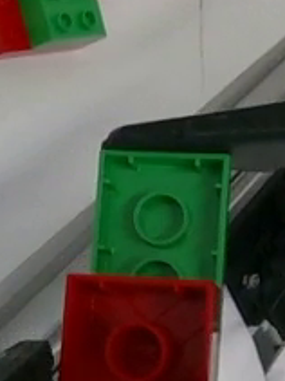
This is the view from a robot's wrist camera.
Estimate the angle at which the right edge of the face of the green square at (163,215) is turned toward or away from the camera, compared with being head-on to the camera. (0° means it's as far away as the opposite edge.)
toward the camera by 6 degrees
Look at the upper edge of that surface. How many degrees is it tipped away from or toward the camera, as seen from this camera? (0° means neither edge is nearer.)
away from the camera by 11 degrees
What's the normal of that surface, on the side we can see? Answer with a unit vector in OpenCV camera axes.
(-0.13, -0.22, -0.97)
